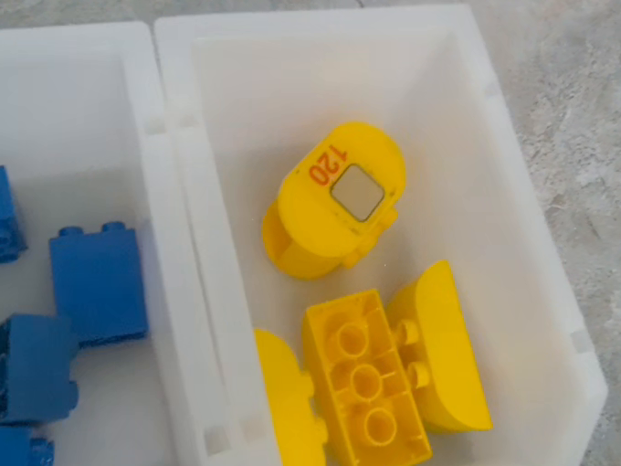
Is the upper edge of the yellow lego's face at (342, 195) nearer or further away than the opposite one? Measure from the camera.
Further away
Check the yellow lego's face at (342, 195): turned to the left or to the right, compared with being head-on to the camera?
Right
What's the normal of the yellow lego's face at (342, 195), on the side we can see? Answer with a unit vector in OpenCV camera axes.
x=0.29, y=-0.32, z=-0.90
